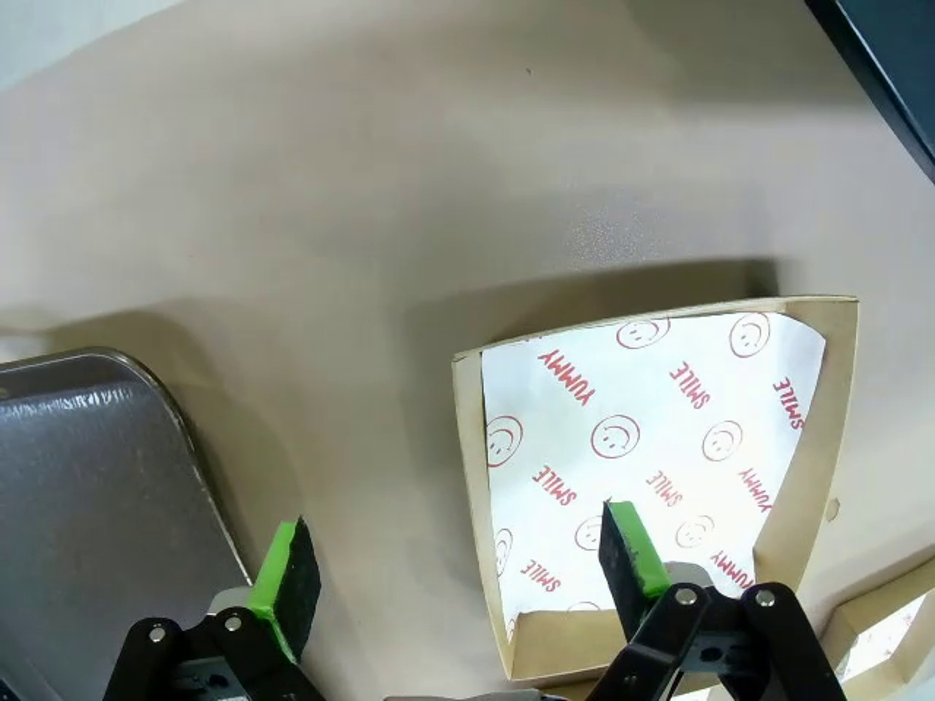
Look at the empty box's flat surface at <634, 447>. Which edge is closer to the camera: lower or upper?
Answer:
the upper edge
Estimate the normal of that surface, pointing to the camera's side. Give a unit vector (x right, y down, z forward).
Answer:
[0.04, 0.34, -0.94]
